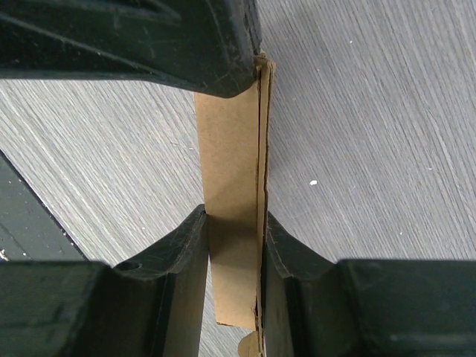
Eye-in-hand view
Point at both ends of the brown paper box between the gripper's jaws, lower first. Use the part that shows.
(x=237, y=329) and (x=234, y=56)
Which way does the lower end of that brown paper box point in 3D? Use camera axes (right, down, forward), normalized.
x=0.01, y=0.92, z=0.39
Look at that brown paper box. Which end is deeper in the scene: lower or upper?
lower
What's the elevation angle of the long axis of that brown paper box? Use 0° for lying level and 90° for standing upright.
5 degrees
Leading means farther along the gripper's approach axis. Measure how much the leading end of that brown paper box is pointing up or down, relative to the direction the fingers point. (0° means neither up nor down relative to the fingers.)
63 degrees up
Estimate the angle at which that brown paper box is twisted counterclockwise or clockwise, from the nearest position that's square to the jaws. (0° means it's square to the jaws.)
1 degree counterclockwise
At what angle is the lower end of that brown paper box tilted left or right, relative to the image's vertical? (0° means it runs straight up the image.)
0 degrees
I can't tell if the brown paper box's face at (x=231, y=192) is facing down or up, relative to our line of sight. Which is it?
down
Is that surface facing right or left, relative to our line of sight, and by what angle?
15 degrees left
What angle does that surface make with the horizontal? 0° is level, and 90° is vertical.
11 degrees
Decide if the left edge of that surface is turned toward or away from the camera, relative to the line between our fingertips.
away
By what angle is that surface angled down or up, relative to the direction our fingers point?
27 degrees up
